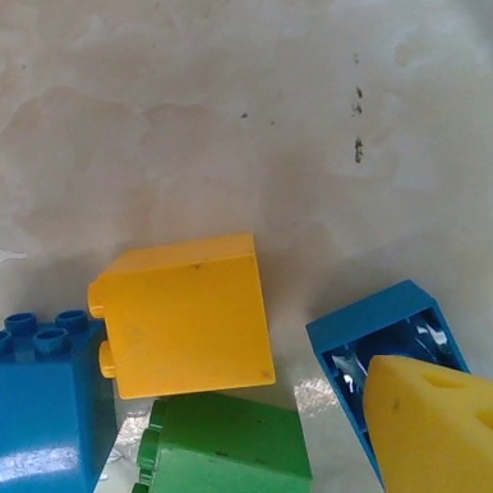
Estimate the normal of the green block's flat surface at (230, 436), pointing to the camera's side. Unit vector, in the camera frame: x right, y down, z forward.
x=0.19, y=-0.96, z=-0.19
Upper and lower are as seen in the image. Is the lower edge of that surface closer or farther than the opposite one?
Closer
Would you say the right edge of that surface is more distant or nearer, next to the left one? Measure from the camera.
More distant
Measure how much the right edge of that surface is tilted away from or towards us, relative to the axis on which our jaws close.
10 degrees away from us
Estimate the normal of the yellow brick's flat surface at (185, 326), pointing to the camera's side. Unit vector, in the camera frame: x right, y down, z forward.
x=0.02, y=0.19, z=-0.98
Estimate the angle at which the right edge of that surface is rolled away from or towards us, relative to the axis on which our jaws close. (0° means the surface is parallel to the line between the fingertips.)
7 degrees towards us
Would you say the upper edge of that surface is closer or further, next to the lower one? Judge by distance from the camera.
Closer
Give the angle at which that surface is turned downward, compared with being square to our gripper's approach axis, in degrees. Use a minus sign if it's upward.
-21
